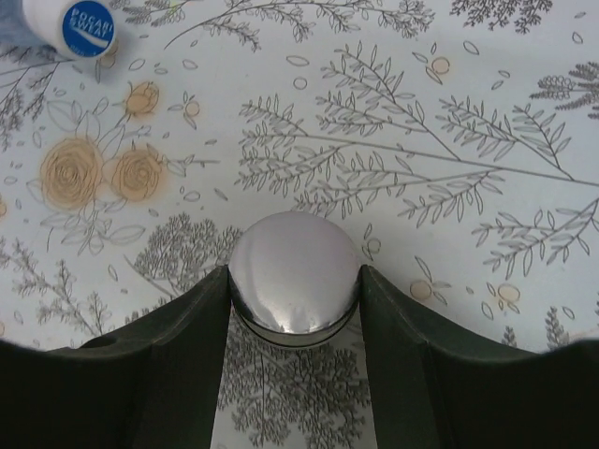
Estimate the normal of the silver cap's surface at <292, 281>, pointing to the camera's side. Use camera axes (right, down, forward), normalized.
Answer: [-0.02, -0.48, -0.88]
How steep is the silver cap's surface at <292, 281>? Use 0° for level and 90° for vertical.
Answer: 26°
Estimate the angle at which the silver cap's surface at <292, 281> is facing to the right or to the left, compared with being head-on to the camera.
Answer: left by 2°
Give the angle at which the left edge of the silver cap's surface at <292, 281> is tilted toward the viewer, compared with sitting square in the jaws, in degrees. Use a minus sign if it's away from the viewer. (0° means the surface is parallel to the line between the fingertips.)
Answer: -1
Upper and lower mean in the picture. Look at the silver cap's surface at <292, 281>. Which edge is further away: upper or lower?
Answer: upper
